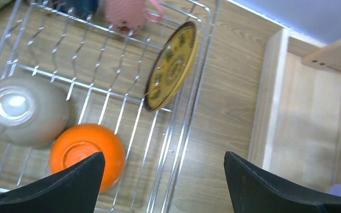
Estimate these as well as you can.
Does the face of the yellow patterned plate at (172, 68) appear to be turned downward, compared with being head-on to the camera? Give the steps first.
Normal (right, down, forward): x=-0.83, y=-0.35, z=-0.43
Result: Nope

